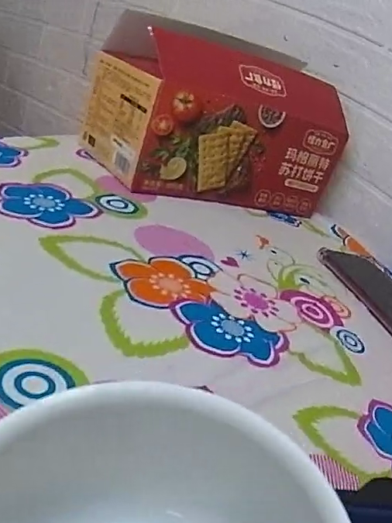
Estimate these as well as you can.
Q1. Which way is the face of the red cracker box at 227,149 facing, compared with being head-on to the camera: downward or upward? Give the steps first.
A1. Normal (right, down, forward): (0.47, 0.53, -0.70)
Result: downward

